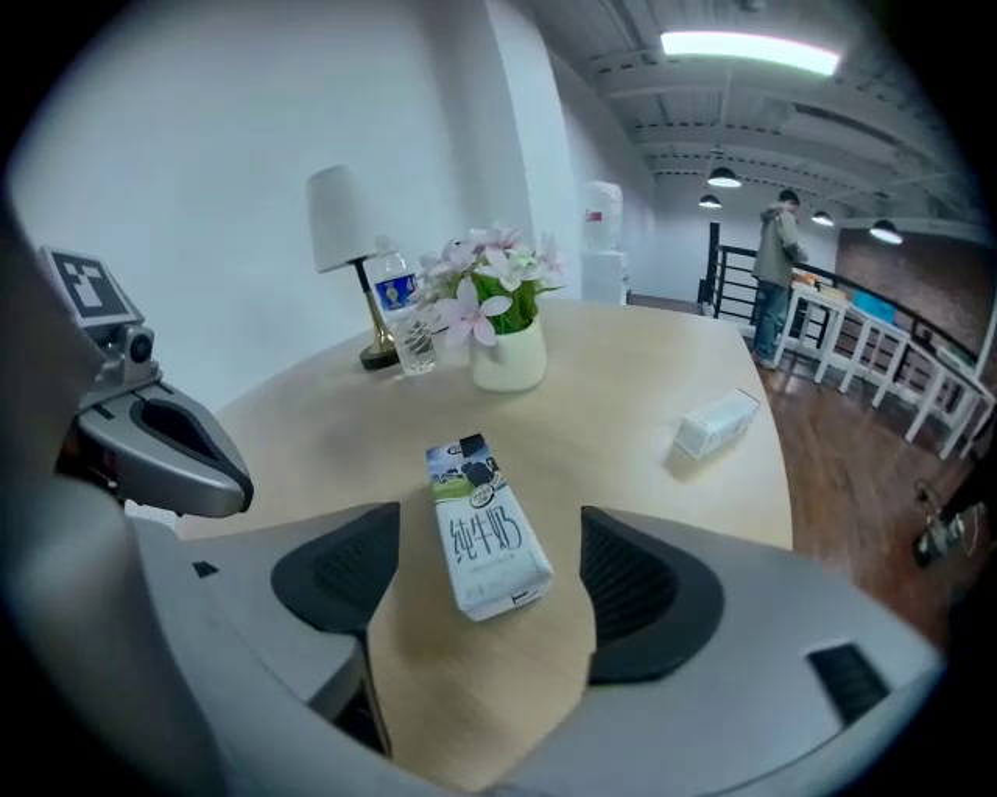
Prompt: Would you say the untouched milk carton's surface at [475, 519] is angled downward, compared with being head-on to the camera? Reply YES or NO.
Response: NO

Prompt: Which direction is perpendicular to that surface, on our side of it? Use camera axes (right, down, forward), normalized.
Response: (-0.11, -0.83, -0.54)

